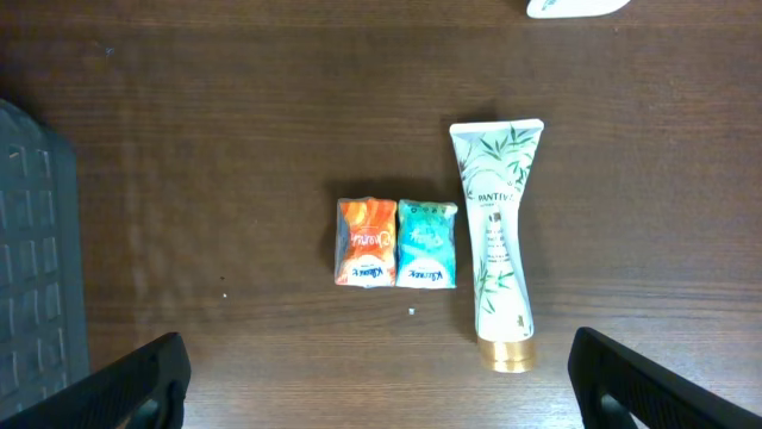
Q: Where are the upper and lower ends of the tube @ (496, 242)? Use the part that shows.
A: (486, 119) and (507, 372)
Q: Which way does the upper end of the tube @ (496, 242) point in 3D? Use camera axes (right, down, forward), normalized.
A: x=-0.08, y=-1.00, z=0.02
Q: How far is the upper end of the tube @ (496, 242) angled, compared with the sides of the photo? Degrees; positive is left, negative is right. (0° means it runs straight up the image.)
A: 5
